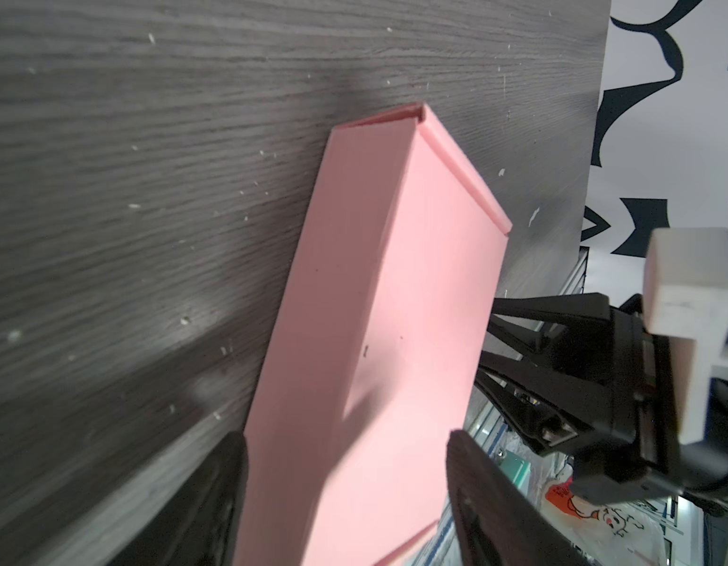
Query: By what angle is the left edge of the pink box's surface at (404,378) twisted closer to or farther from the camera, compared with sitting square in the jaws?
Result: Closer to the camera by 44 deg.
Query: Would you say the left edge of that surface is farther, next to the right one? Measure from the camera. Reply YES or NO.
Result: NO
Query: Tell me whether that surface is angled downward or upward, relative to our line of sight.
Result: Downward.
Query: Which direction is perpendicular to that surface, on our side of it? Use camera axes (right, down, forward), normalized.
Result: (0.75, 0.18, -0.64)
